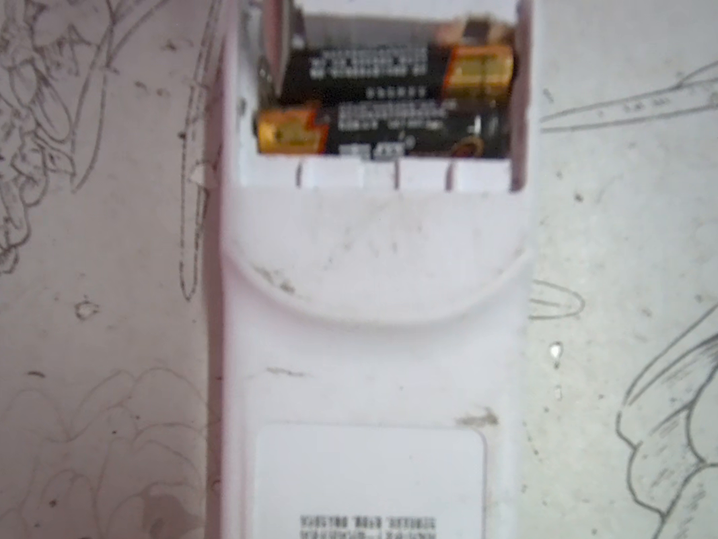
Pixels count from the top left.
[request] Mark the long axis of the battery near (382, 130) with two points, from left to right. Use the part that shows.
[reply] (257, 133) and (510, 127)
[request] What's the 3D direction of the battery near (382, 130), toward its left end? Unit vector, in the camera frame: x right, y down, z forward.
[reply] [-1.00, 0.01, 0.04]
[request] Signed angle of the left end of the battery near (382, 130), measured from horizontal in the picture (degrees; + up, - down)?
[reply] -1
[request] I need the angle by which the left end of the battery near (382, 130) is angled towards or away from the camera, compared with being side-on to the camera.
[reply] 0 deg
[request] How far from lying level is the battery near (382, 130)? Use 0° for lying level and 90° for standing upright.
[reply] 1 deg
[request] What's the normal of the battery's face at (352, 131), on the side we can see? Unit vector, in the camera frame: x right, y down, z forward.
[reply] [-0.06, -0.33, -0.94]
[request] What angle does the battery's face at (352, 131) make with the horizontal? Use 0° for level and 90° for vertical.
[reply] 6 deg
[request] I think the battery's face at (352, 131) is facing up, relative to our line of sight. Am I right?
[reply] yep
